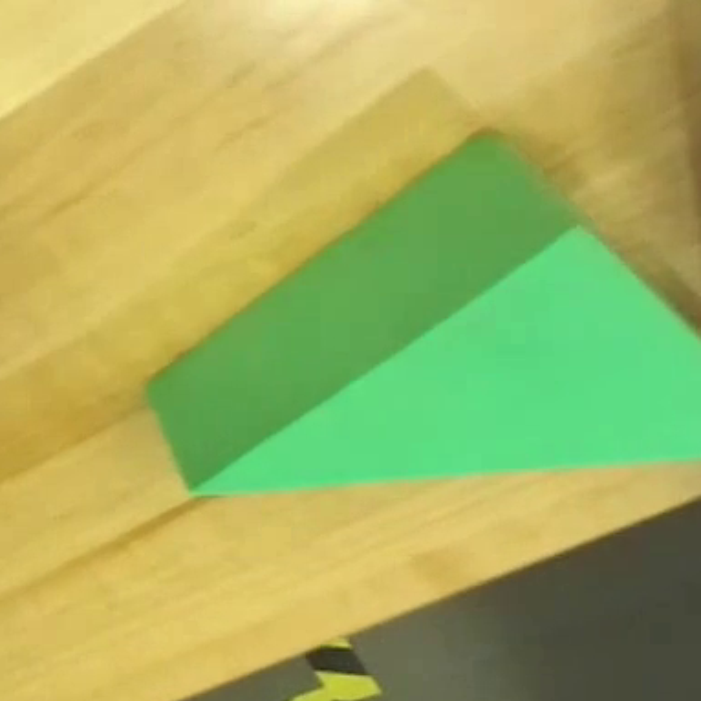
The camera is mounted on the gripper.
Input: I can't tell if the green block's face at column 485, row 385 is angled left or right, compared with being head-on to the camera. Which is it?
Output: right
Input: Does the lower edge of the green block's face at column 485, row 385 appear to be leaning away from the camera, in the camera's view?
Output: yes
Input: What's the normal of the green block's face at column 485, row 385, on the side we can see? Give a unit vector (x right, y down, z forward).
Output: x=0.49, y=0.48, z=-0.73
